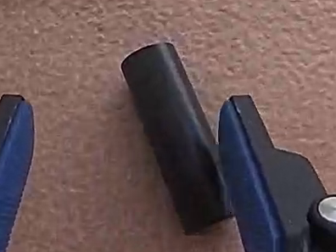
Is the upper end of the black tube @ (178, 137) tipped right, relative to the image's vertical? No.
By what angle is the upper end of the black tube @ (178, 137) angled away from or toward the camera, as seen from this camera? Away from the camera by 10 deg.
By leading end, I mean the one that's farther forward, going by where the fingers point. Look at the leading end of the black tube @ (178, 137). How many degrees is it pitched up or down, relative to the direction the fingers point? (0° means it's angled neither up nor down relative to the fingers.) Up by 45 deg.
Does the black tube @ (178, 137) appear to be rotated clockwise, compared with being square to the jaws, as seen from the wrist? No.
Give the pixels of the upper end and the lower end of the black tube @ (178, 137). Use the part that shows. (144, 46) and (211, 227)
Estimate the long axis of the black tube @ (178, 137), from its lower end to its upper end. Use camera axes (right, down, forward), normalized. (-0.34, -0.92, 0.20)
